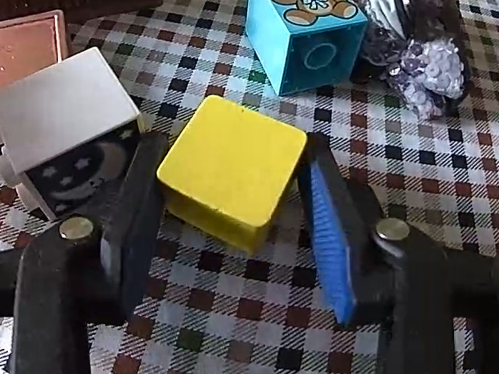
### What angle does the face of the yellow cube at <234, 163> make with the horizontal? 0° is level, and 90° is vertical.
6 degrees.

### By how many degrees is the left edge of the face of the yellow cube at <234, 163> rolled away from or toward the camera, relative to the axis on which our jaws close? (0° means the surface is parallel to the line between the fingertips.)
0 degrees.

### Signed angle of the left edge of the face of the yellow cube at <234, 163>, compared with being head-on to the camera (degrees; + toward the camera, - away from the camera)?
1

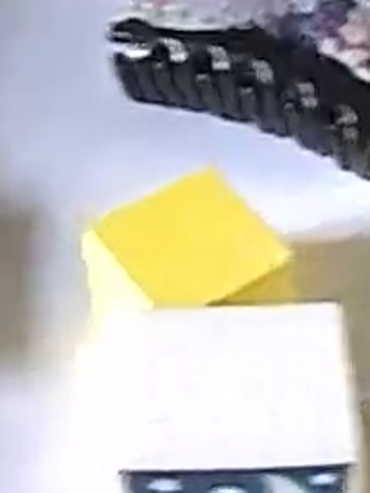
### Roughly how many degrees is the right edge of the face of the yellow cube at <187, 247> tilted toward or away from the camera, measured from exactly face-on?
2 degrees toward the camera.

